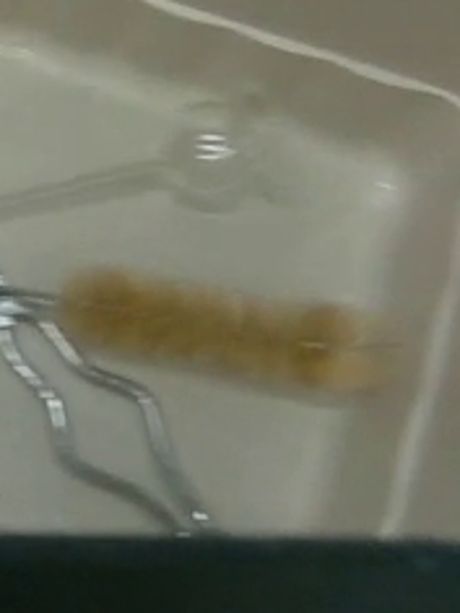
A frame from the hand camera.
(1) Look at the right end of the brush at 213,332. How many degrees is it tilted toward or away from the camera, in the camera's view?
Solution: 16 degrees away
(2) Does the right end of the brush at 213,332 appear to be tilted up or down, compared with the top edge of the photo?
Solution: down
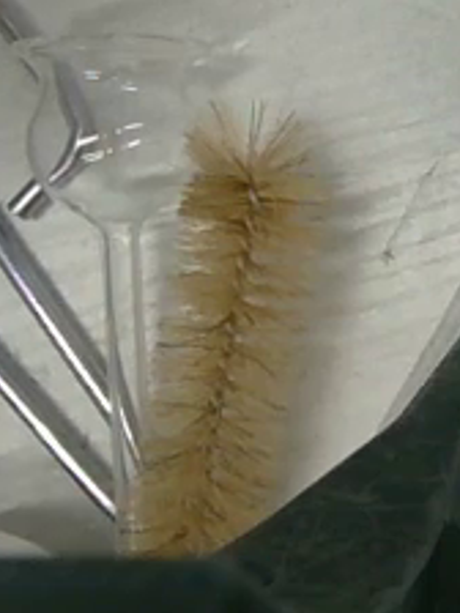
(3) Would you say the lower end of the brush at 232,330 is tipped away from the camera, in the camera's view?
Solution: yes
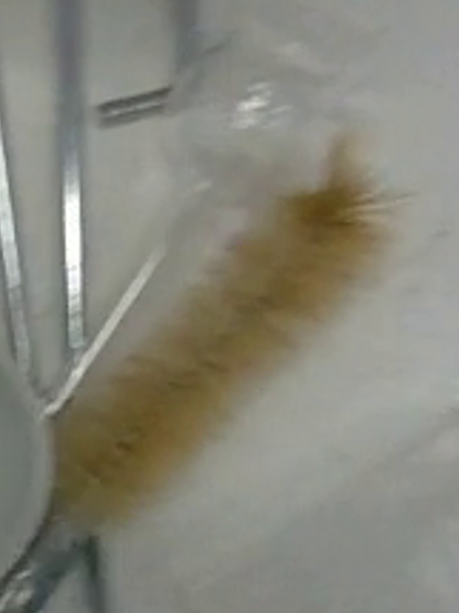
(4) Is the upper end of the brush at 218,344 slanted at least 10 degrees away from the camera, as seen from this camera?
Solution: yes
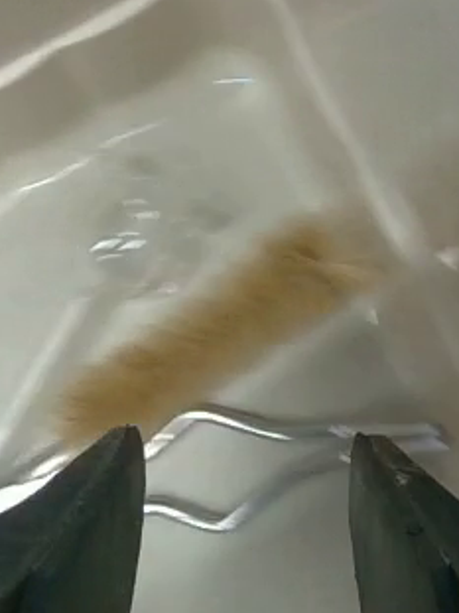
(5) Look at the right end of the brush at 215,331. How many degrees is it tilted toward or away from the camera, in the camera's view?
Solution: 6 degrees toward
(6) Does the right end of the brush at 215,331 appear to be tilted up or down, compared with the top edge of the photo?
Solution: up
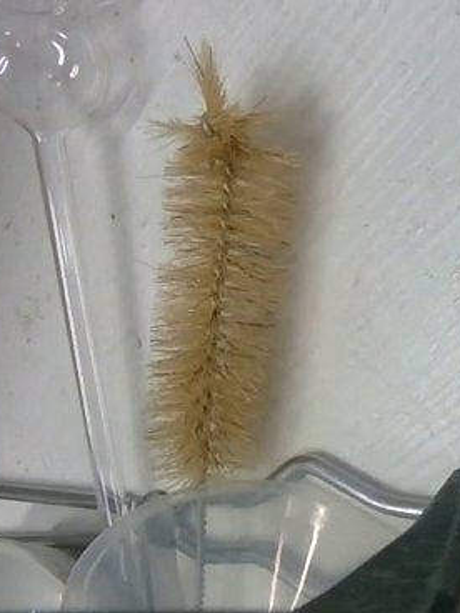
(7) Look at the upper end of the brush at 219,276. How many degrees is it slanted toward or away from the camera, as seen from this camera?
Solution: 0 degrees
